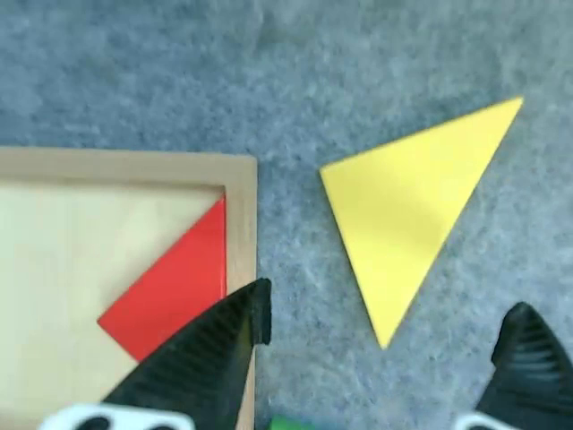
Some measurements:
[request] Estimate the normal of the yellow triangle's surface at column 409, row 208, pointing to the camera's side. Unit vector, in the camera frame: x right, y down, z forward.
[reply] x=-0.11, y=0.15, z=-0.98
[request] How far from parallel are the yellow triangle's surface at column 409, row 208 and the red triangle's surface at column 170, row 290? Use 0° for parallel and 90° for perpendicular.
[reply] 2 degrees
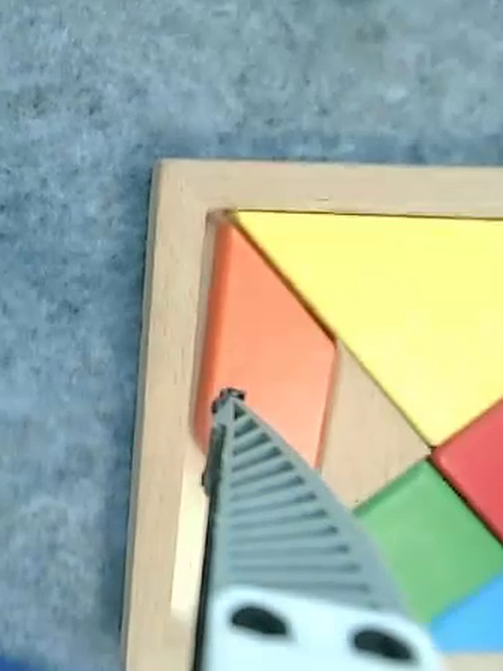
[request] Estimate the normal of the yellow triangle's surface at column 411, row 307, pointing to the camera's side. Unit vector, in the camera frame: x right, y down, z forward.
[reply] x=0.32, y=0.26, z=-0.91
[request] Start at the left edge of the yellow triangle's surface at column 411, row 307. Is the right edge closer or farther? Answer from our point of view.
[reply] farther
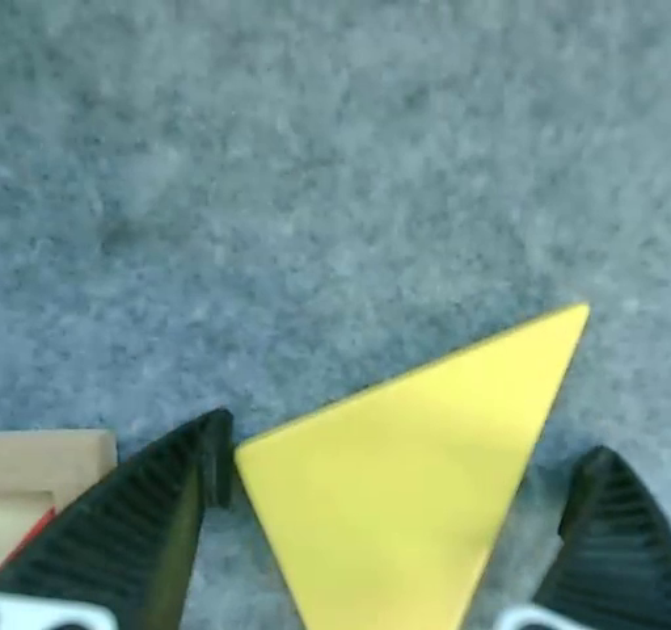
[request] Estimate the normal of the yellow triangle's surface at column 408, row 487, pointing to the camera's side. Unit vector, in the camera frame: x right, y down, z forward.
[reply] x=0.00, y=0.03, z=-1.00
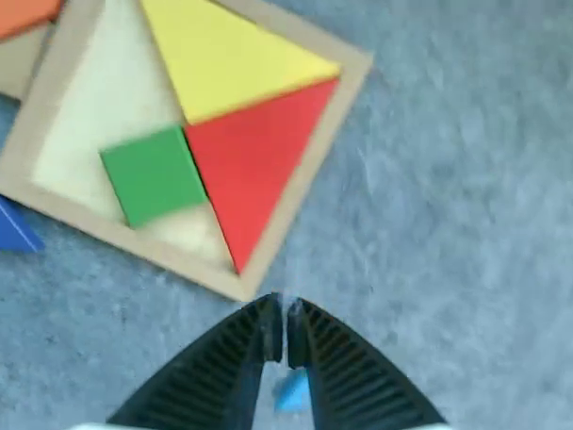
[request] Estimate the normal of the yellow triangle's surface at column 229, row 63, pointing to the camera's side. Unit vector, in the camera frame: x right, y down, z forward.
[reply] x=-0.03, y=0.07, z=-1.00
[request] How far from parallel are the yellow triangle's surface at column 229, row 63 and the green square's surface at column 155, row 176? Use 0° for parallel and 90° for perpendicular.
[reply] 1 degree
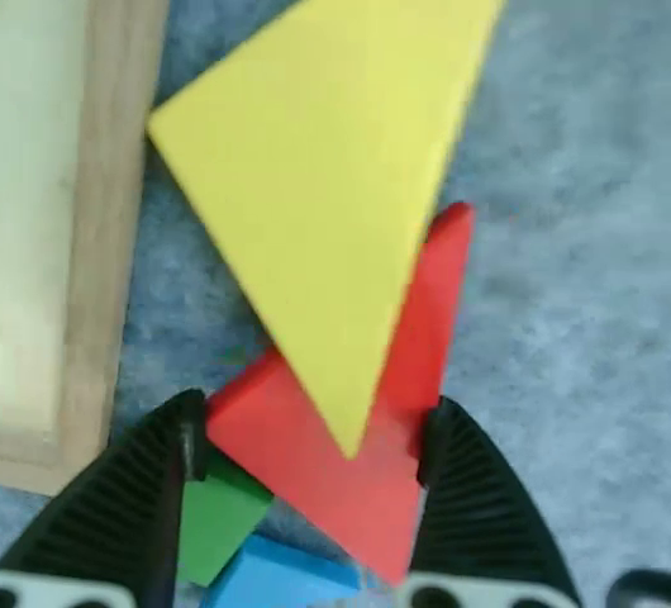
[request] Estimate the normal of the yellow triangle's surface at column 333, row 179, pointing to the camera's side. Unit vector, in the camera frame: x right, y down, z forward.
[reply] x=-0.15, y=0.24, z=-0.96
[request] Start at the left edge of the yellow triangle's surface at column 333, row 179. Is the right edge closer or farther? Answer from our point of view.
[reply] closer
